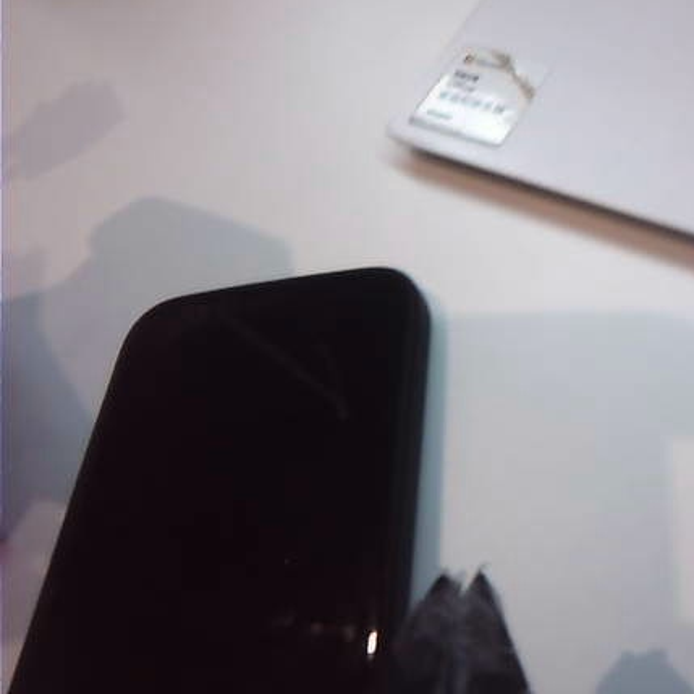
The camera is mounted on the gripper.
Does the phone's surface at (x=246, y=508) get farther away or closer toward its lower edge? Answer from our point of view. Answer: Closer
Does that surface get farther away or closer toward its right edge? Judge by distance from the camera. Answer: Closer
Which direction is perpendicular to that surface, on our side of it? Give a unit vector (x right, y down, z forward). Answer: x=-0.47, y=-0.44, z=-0.77
